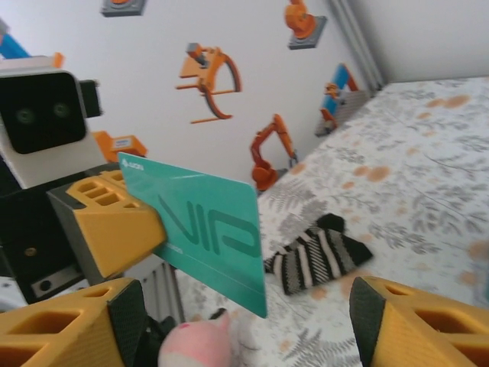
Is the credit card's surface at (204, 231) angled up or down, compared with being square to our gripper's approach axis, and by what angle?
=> 0°
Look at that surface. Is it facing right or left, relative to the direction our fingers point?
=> left
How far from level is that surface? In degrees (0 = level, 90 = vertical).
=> 67°
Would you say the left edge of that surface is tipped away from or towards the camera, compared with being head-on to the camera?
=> away
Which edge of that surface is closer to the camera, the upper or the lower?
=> upper
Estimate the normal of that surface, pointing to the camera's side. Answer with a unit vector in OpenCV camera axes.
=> [-0.65, 0.34, -0.68]
